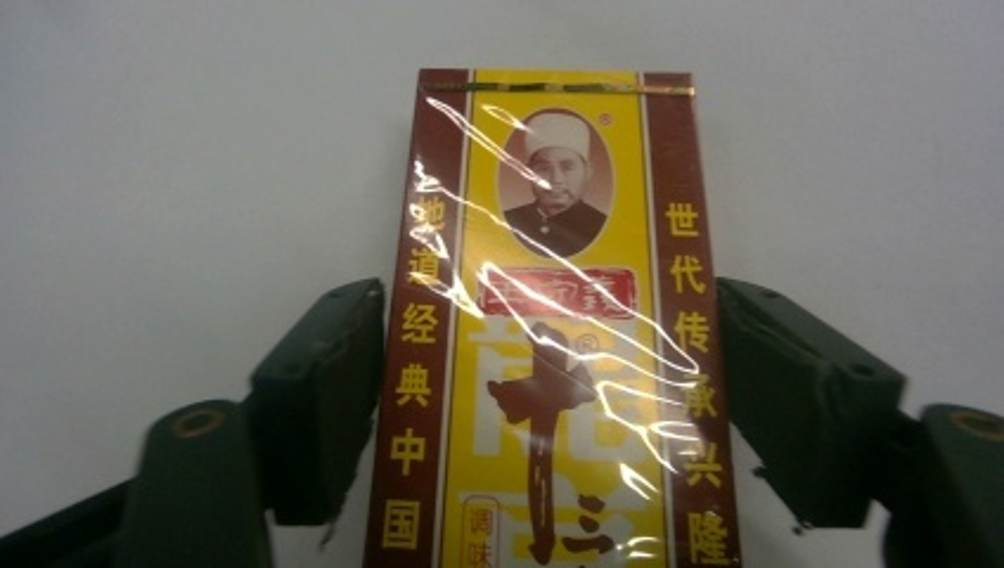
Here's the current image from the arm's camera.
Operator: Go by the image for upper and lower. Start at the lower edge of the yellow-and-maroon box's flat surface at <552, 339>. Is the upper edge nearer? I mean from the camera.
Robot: No
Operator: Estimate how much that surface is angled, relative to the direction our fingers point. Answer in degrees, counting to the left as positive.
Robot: 1
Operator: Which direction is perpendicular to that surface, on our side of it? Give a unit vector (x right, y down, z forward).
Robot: x=-0.01, y=-0.30, z=-0.95
